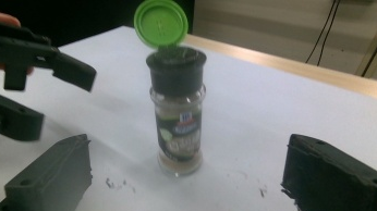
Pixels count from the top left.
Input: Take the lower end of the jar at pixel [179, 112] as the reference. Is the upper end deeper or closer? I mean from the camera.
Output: Closer
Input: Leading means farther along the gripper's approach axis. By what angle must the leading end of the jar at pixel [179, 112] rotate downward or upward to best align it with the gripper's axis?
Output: Turn it up by 71 degrees
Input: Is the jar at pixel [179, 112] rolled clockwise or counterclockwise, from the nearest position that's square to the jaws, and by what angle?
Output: CCW by 4 degrees
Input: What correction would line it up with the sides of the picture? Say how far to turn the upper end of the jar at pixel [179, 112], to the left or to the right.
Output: Turn it right by 2 degrees
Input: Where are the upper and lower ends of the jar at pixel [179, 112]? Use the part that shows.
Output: [177, 46] and [181, 175]
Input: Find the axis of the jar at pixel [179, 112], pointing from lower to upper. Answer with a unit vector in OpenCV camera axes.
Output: [-0.01, -0.86, -0.51]
